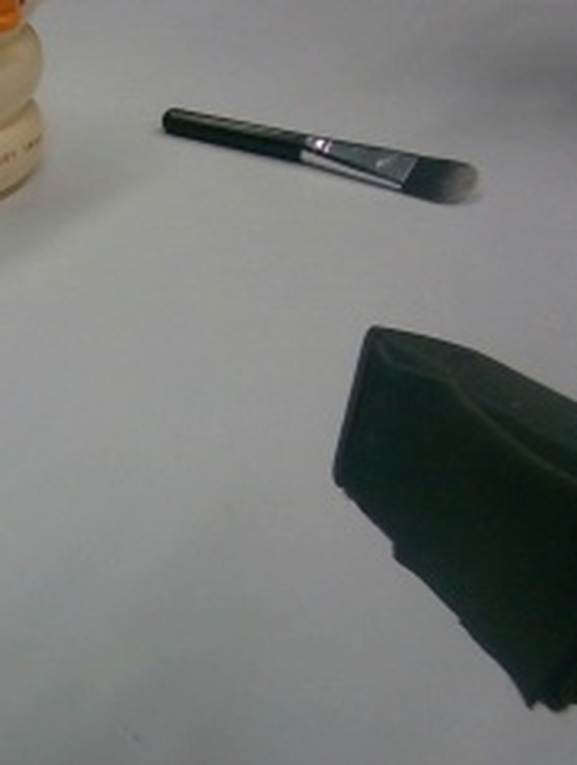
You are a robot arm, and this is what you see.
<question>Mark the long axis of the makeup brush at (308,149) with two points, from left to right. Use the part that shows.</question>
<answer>(163,118) and (473,186)</answer>
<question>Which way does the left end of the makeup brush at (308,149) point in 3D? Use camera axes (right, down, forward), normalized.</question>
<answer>x=-0.89, y=-0.40, z=0.20</answer>
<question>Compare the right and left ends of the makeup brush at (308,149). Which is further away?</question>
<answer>the left end</answer>
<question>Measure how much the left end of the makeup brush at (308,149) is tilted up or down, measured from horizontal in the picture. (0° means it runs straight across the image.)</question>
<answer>up by 12°</answer>
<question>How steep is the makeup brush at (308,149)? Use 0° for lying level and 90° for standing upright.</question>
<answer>0°</answer>
